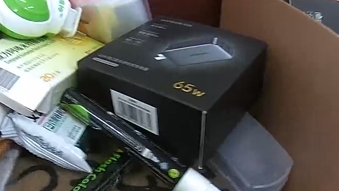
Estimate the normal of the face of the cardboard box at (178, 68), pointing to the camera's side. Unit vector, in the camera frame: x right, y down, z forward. x=-0.04, y=-0.80, z=-0.59
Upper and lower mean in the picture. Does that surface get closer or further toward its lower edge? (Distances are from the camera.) Closer.
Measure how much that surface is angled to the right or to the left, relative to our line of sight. To the left by 3°.
